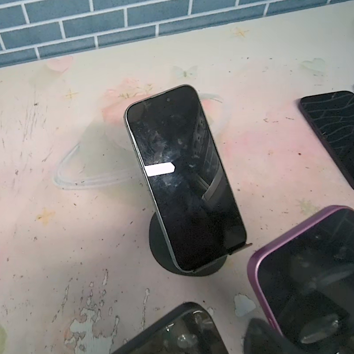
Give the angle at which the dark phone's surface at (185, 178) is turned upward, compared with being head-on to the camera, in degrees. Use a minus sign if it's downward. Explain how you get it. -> Normal (right, down, forward): (0.36, -0.01, -0.93)
Result: 1
